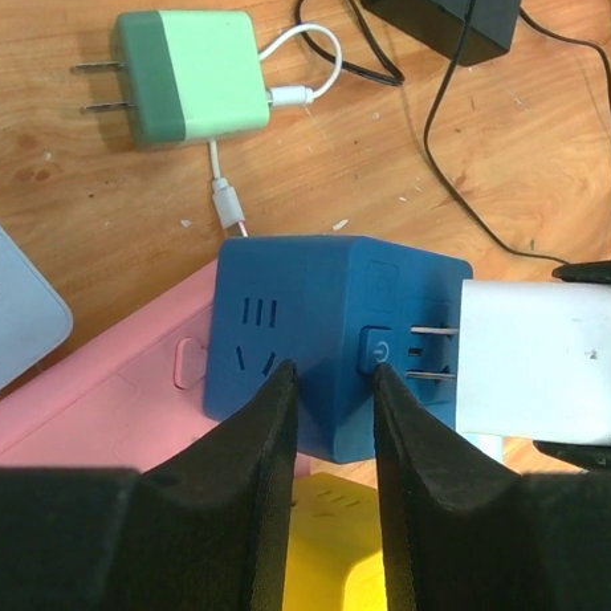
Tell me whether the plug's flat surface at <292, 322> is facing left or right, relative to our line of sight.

left

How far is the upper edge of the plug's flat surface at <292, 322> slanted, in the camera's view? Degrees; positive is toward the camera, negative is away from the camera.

-7

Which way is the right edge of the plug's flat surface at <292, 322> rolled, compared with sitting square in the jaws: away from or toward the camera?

toward

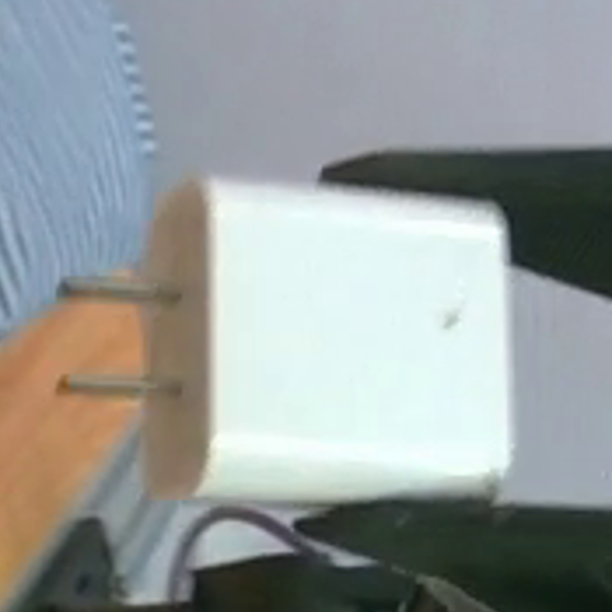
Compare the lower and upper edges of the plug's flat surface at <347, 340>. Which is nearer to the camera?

lower

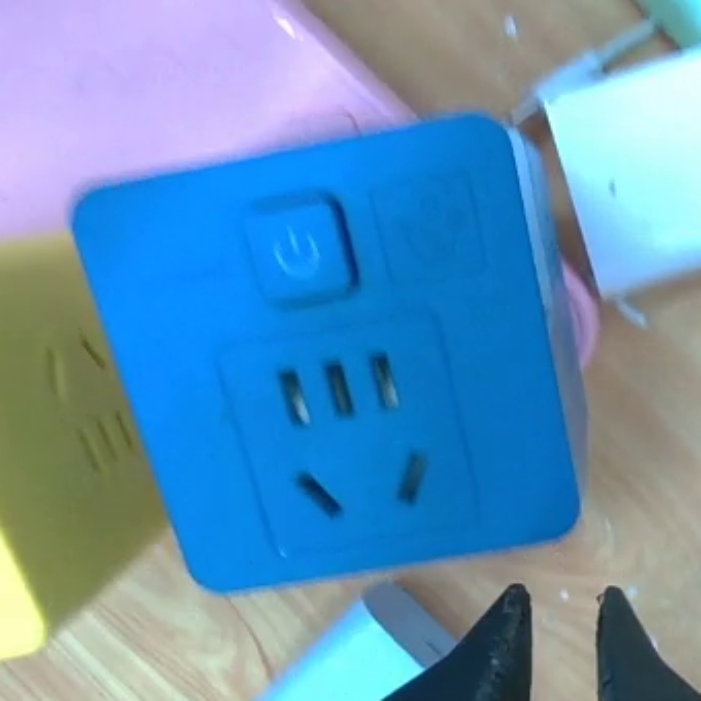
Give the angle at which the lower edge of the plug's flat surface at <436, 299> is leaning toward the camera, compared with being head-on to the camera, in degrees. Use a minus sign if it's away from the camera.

-6

